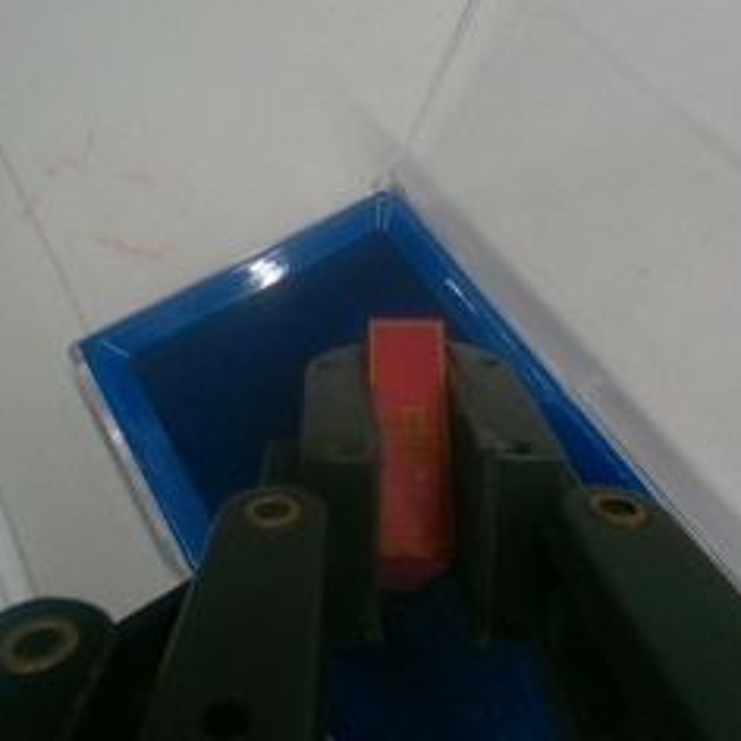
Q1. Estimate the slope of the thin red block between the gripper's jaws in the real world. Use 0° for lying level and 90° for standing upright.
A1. 0°.

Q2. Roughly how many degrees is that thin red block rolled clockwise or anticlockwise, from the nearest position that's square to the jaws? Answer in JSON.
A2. {"direction": "anticlockwise", "degrees": 1}

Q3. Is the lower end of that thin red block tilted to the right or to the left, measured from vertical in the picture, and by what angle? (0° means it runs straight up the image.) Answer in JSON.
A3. {"direction": "right", "degrees": 4}

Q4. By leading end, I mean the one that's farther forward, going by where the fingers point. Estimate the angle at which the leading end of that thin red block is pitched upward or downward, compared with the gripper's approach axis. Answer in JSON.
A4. {"direction": "up", "degrees": 46}

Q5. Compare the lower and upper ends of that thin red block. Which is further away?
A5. Upper.

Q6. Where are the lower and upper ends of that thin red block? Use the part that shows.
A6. (421, 588) and (404, 317)

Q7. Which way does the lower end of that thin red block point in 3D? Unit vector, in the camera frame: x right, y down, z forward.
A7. [0.03, 0.90, -0.43]

